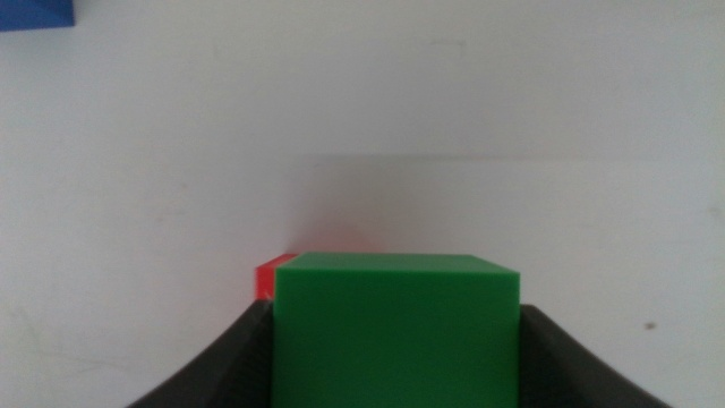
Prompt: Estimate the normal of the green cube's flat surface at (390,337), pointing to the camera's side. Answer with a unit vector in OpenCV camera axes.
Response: [0.01, -0.11, -0.99]

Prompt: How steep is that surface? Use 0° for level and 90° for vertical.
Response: 8 deg

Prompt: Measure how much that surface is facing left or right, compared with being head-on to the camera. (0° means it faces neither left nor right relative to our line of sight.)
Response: right by 4 deg

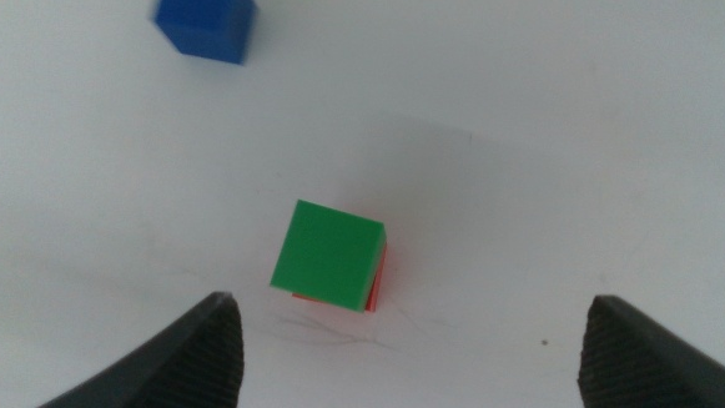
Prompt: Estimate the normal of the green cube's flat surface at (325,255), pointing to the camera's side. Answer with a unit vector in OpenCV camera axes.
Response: [0.04, -0.27, -0.96]

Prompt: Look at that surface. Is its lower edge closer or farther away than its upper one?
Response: closer

